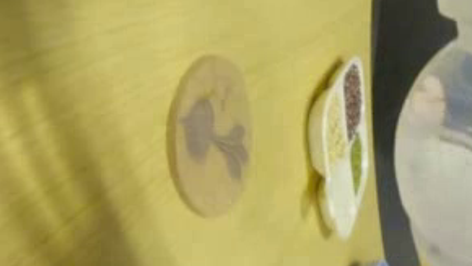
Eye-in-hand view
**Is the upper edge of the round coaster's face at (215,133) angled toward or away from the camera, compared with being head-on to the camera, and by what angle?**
toward the camera by 3°

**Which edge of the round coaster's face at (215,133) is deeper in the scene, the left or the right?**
the right edge

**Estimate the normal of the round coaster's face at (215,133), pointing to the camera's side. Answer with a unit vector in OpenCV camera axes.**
(0.91, 0.02, -0.42)

